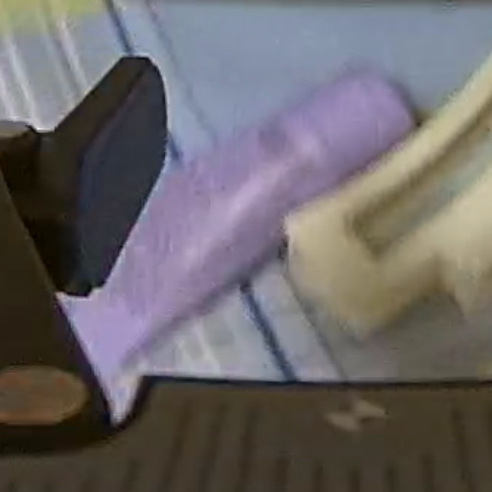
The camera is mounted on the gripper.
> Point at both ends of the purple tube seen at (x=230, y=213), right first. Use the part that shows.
(x=383, y=74) and (x=76, y=348)
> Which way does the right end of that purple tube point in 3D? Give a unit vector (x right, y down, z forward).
[0.73, -0.67, -0.12]
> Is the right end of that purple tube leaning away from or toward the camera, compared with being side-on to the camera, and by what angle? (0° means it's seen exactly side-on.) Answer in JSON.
{"direction": "toward", "degrees": 7}
